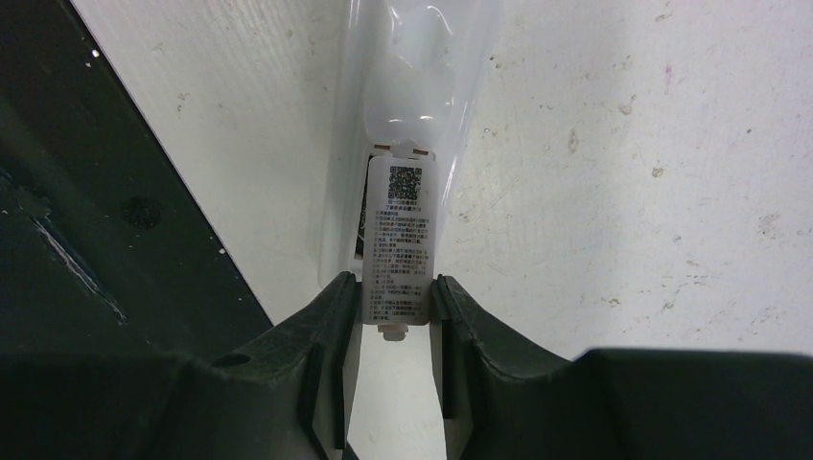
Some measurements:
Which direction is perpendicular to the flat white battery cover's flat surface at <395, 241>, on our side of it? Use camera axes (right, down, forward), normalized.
x=0.15, y=0.06, z=-0.99
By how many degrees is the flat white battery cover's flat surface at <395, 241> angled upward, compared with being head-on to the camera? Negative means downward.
-5
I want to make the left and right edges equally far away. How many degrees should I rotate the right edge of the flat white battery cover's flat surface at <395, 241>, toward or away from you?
turn it 7 degrees toward me
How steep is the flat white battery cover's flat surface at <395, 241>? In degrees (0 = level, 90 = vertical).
30 degrees
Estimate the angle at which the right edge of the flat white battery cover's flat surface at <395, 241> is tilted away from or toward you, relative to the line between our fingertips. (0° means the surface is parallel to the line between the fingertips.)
8 degrees away from me
